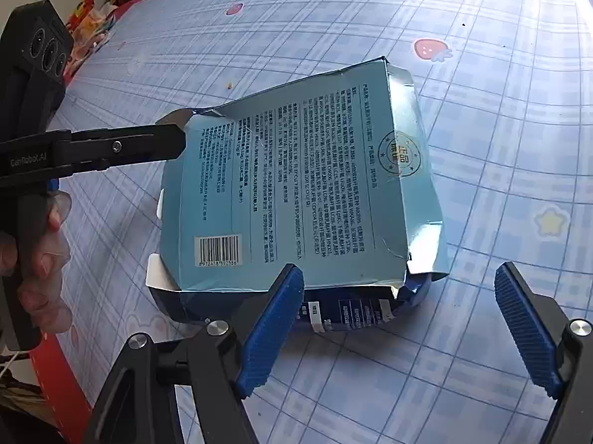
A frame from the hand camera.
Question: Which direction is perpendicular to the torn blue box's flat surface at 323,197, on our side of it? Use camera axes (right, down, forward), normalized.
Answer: (-0.48, -0.18, -0.86)

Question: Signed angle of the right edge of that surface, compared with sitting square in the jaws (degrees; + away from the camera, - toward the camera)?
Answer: -11

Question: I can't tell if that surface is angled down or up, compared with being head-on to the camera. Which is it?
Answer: Up

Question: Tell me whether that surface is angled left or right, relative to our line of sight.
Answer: Left

